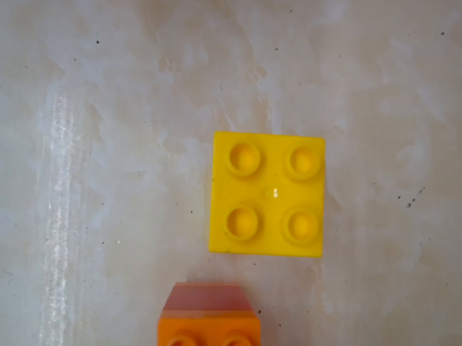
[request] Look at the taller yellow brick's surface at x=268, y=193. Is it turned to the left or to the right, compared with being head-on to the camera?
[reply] Right.
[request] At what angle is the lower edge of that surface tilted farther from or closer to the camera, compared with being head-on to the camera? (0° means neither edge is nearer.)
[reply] Closer by 6°.
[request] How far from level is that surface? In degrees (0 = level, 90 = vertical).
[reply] 2°.
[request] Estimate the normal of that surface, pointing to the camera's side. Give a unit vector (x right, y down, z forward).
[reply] x=0.10, y=-0.17, z=-0.98
